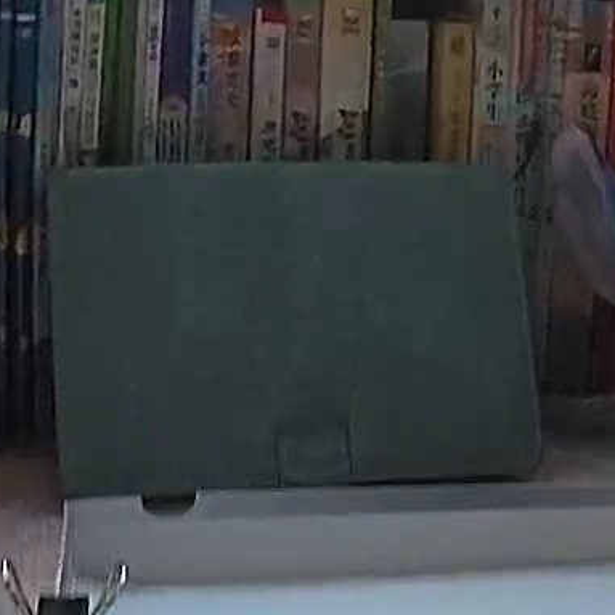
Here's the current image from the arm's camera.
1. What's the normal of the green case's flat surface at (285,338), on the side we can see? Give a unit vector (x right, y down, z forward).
x=0.21, y=-0.26, z=-0.94
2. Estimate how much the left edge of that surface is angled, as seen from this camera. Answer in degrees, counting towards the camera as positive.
11
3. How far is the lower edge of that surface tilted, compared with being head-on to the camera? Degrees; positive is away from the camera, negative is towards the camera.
-14
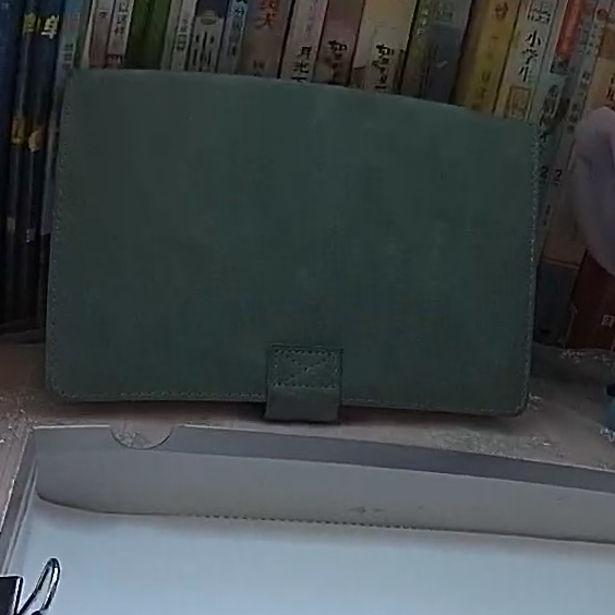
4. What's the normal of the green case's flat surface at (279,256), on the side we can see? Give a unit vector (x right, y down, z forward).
x=0.24, y=-0.10, z=-0.96
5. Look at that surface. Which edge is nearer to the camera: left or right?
Left
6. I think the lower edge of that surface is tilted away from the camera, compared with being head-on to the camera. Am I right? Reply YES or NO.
NO
